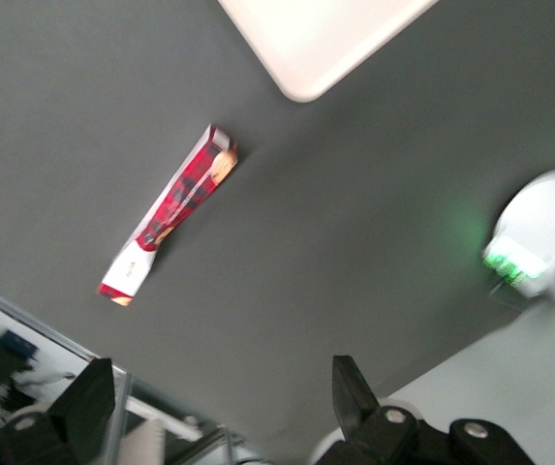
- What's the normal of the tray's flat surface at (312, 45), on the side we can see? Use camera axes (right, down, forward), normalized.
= x=0.19, y=0.46, z=-0.87
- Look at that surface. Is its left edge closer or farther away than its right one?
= closer
